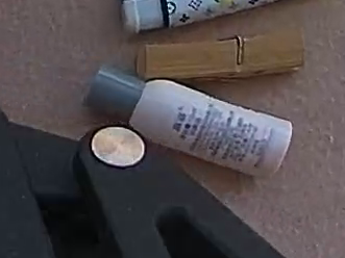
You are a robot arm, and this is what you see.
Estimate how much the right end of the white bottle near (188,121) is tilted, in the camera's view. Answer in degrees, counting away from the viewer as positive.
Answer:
3
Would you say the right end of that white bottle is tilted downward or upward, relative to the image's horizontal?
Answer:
Down
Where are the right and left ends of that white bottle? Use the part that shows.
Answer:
(284,155) and (91,83)
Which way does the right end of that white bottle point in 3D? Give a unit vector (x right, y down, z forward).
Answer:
x=0.92, y=0.40, z=0.04
